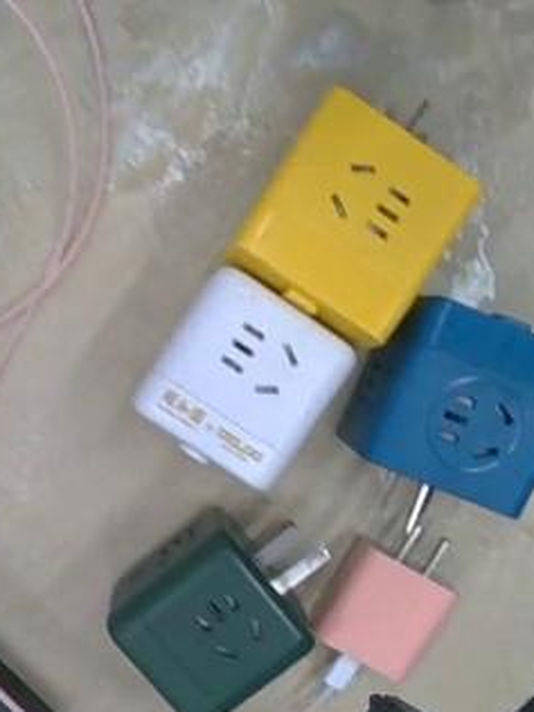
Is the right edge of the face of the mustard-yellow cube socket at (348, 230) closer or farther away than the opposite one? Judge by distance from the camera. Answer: farther away
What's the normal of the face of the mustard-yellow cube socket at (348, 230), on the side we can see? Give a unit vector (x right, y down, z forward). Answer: [0.16, -0.06, -0.99]
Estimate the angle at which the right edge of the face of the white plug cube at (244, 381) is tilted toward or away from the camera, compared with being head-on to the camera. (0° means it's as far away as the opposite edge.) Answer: 7° away
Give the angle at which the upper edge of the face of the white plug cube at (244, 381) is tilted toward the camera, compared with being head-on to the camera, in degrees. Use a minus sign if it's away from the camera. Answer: 0
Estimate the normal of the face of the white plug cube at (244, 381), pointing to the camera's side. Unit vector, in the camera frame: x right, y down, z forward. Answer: [0.14, -0.03, -0.99]
